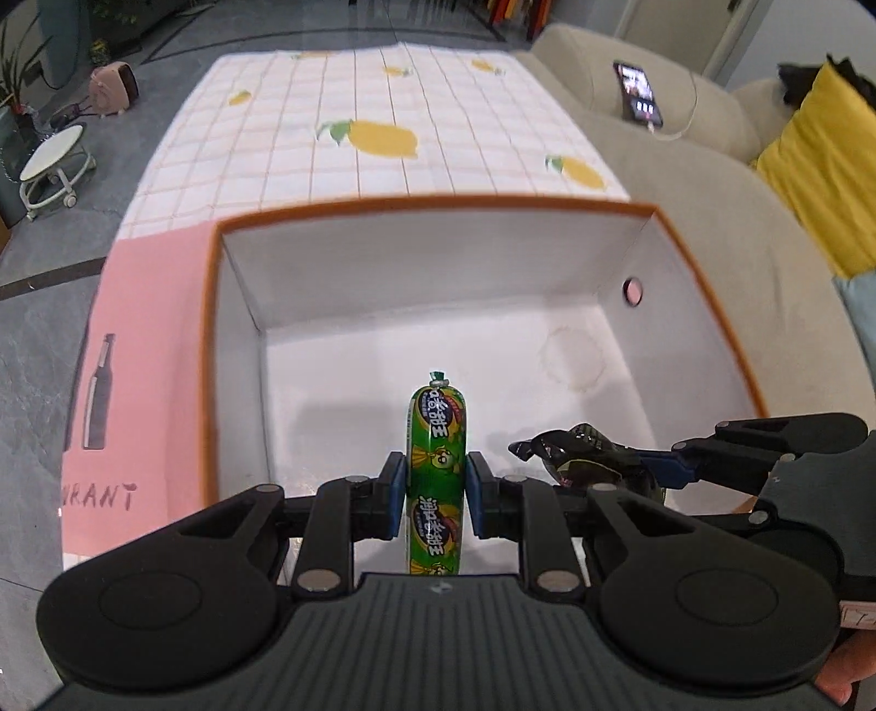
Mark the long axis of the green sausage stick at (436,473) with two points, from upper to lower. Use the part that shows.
(439,371) and (433,575)

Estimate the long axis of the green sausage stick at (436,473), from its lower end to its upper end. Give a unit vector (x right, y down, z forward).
(0.03, -0.99, 0.14)

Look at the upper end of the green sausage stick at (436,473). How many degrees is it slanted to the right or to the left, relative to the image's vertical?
2 degrees right

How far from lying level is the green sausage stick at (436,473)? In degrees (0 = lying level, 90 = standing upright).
20 degrees

